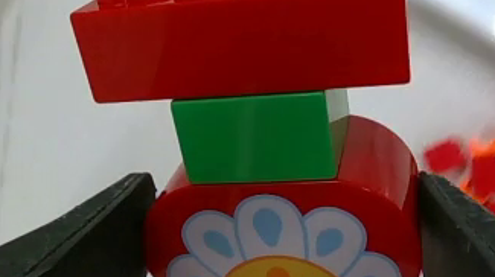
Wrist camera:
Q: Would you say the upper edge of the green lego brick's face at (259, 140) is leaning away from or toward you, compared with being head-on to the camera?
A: Toward.
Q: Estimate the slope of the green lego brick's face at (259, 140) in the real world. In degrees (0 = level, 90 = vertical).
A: 35 degrees.
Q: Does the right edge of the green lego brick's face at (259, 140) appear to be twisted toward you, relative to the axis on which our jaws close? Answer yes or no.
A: Yes.
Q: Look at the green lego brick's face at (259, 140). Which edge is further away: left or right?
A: Left.
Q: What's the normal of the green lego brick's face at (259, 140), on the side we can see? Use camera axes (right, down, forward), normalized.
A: (-0.22, 0.49, -0.84)
